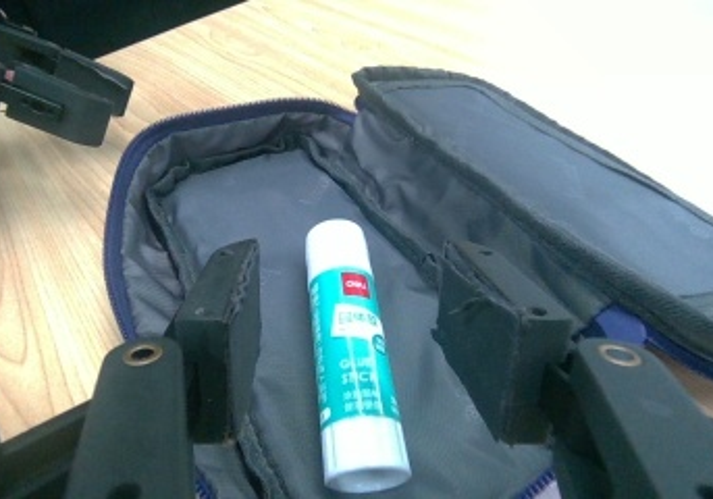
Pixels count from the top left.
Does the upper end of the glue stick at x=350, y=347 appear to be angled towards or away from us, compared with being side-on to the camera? away from us
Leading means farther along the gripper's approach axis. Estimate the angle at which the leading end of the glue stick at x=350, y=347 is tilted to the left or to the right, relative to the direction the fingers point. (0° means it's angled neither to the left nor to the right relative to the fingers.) 5° to the left
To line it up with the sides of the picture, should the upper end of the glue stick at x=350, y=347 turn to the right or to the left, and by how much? turn it 8° to the right
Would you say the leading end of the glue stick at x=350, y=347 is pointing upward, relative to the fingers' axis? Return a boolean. true
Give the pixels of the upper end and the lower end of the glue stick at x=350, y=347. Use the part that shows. x=332, y=220 and x=370, y=491
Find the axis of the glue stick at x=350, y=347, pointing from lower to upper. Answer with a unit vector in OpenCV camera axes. [-0.13, -0.74, 0.66]
